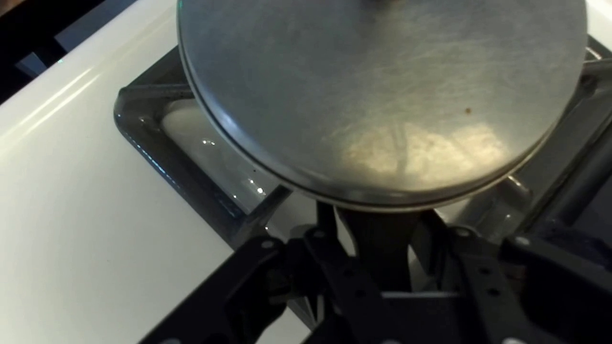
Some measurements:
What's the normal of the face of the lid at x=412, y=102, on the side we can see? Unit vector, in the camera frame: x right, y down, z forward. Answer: [0.04, -0.10, -0.99]
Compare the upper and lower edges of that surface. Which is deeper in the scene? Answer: upper
